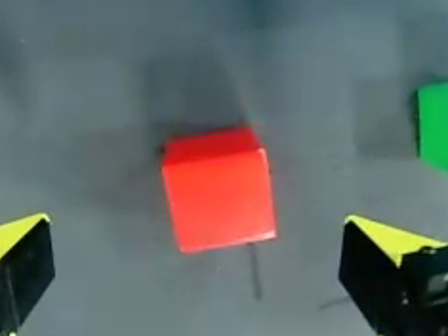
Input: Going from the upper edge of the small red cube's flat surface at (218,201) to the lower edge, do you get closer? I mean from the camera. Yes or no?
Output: no
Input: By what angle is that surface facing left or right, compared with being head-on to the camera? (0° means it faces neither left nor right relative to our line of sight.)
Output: 4 deg right
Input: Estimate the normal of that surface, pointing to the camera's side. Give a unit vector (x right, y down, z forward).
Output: x=0.08, y=0.30, z=-0.95
